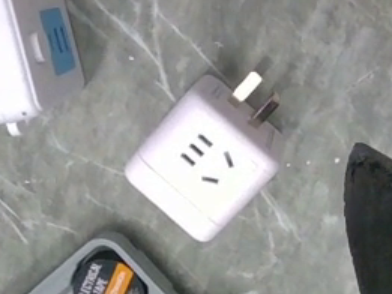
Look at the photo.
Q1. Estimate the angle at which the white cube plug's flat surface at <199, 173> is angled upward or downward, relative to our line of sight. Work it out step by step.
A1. Normal (right, down, forward): [-0.16, 0.24, -0.96]
Result: 17° downward

